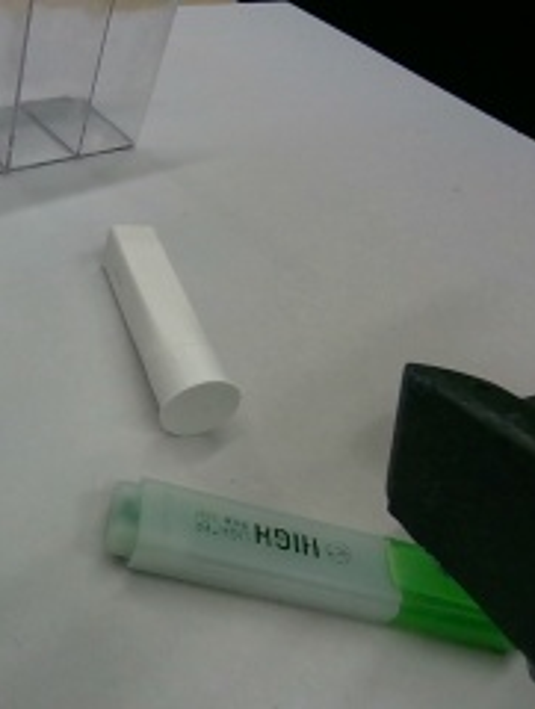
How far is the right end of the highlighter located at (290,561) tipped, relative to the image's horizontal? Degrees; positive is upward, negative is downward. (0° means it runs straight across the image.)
-14

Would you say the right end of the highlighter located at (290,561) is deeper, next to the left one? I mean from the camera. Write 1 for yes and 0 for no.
1

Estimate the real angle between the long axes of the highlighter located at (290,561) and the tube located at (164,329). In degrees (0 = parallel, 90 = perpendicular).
68°

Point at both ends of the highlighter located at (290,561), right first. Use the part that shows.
(513,617) and (106,515)

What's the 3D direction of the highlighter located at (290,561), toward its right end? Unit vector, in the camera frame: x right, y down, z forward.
x=0.92, y=0.26, z=0.29

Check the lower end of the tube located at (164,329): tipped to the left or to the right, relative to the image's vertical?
right

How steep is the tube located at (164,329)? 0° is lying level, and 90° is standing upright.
3°

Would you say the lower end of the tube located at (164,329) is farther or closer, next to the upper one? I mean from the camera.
closer

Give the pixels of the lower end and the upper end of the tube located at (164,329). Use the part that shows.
(211,433) and (117,225)

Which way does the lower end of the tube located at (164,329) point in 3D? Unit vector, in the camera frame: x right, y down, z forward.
x=0.40, y=0.70, z=-0.59

